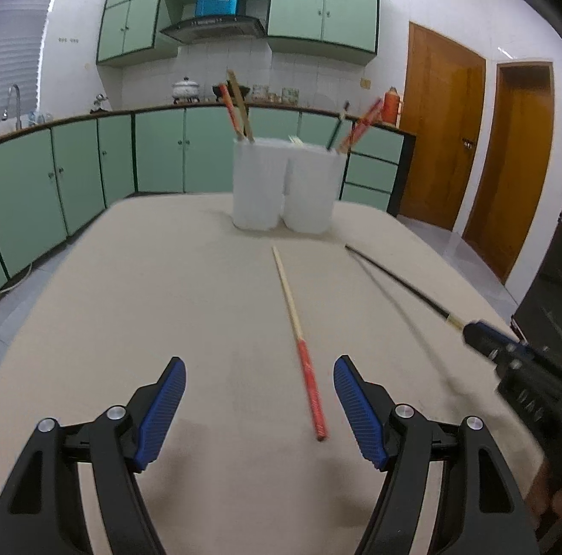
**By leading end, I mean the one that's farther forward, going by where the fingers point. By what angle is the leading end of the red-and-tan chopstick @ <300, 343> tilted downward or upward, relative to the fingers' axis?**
Up by 22 deg

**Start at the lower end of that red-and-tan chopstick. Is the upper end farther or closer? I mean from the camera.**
Farther

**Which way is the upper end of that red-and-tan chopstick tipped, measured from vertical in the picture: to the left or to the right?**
Left

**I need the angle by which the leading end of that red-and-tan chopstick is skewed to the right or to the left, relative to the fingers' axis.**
Left by 4 deg

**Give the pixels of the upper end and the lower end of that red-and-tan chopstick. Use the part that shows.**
<274, 245> and <323, 440>

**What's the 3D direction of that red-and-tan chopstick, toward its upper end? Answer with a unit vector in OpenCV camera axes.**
(-0.14, -0.56, 0.82)

